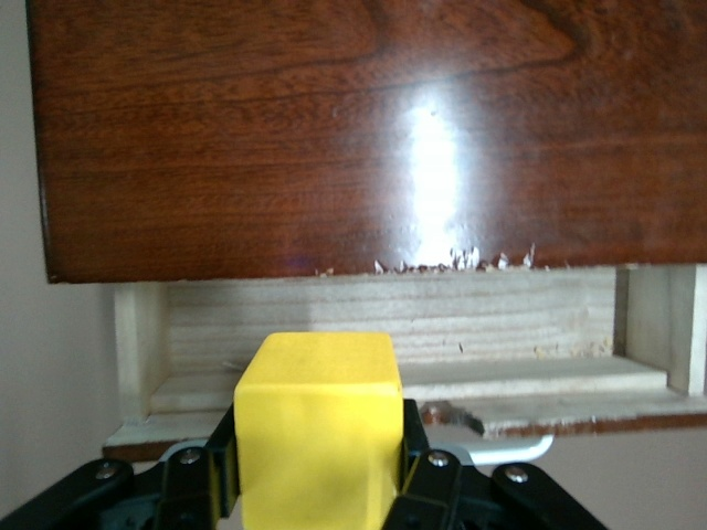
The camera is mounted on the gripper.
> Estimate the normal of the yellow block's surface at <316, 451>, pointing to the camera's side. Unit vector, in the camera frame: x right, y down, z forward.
(0.00, 0.11, -0.99)
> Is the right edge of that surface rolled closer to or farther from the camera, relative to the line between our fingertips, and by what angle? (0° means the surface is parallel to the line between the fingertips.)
0 degrees
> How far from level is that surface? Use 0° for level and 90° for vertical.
8 degrees
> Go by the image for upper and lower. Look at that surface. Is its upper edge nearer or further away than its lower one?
nearer
